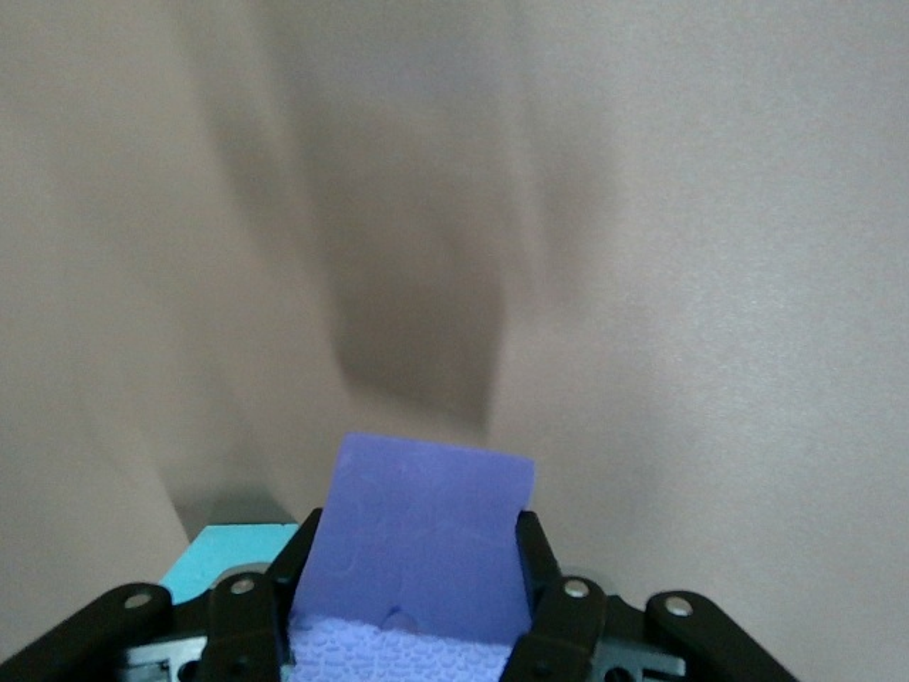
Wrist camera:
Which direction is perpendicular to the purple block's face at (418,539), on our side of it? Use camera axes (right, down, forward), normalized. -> [0.14, -0.83, -0.54]
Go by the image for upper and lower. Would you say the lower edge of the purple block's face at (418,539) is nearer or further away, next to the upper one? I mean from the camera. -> nearer
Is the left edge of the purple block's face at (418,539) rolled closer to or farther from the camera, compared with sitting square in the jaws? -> closer
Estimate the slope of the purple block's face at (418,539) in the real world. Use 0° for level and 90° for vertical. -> 82°
